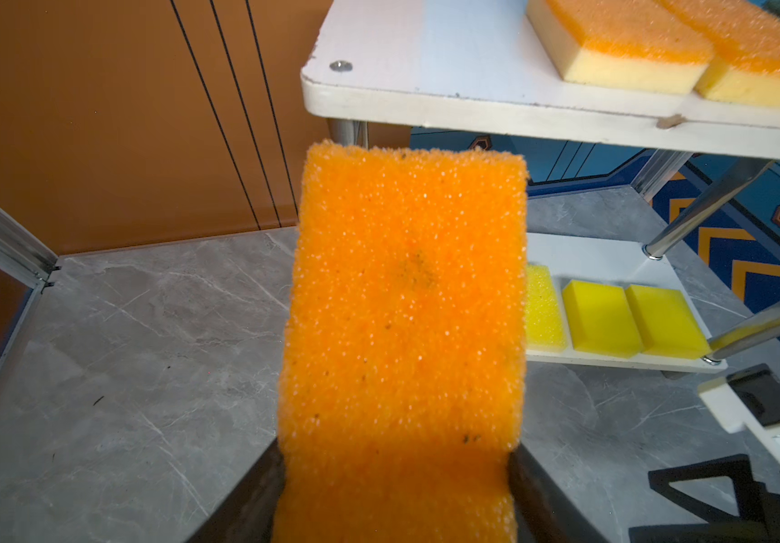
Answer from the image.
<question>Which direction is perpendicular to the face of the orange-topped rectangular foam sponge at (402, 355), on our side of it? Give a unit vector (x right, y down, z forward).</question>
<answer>[-0.01, -0.16, -0.99]</answer>
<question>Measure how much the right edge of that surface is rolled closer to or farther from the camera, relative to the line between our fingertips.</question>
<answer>0 degrees</answer>
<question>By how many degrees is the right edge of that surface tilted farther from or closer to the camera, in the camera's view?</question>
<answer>2 degrees farther from the camera</answer>
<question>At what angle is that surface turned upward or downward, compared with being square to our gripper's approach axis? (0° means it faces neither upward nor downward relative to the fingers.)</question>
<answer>37 degrees upward</answer>
